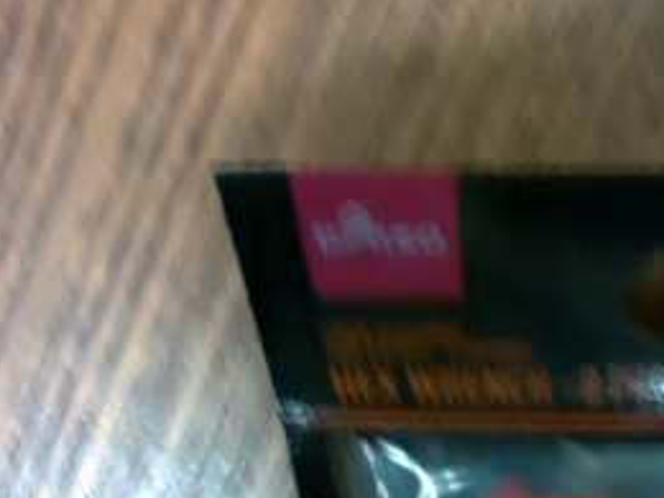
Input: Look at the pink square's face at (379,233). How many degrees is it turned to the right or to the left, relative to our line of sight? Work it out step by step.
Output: Normal (right, down, forward): (-0.15, 0.50, -0.85)
Result: 7 deg left
